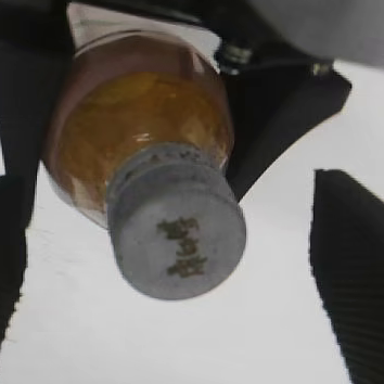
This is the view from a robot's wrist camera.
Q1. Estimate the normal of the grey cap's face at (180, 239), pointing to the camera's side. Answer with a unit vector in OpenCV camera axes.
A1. x=0.24, y=0.45, z=-0.86

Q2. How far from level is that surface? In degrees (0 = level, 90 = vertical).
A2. 1 deg

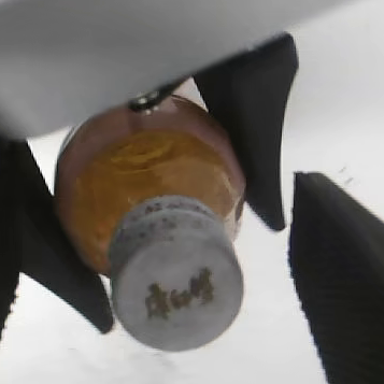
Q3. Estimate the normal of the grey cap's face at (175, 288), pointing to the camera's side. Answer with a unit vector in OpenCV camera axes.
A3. x=0.19, y=0.33, z=-0.93

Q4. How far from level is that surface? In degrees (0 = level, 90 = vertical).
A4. 0 deg

